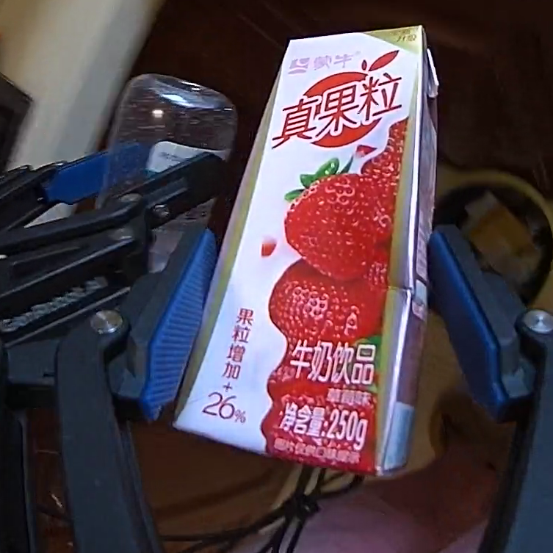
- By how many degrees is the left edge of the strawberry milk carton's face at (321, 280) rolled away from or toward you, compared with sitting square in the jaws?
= Away by 19 deg
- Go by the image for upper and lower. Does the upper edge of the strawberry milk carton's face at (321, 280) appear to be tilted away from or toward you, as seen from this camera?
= Away
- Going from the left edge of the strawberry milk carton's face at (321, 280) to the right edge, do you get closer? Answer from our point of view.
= Yes
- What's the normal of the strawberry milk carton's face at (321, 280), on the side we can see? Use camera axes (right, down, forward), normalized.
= x=-0.40, y=-0.28, z=-0.87
